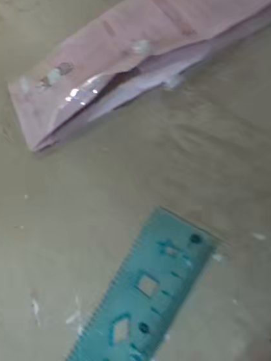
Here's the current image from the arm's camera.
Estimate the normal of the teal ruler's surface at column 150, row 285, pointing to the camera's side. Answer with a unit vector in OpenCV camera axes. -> [-0.49, -0.44, -0.75]
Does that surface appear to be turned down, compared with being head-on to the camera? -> no
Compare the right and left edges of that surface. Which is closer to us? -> right
